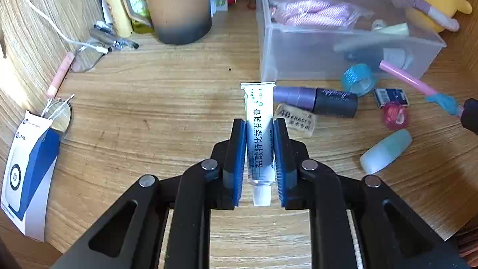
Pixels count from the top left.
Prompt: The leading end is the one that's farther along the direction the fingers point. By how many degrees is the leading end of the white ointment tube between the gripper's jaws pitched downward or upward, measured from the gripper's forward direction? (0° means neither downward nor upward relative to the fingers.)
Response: up by 52°

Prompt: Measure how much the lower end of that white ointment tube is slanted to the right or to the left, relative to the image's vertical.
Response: right by 3°

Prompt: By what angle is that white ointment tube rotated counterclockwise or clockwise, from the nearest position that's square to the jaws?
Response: CCW by 4°

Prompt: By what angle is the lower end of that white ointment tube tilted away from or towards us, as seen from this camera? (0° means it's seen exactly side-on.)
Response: towards by 4°

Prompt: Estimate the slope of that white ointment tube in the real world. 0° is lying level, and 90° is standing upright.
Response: 21°

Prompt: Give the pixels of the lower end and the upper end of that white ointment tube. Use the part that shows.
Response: (263, 206) and (257, 82)

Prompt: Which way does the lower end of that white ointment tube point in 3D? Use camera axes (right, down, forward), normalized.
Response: [0.02, 0.99, -0.11]

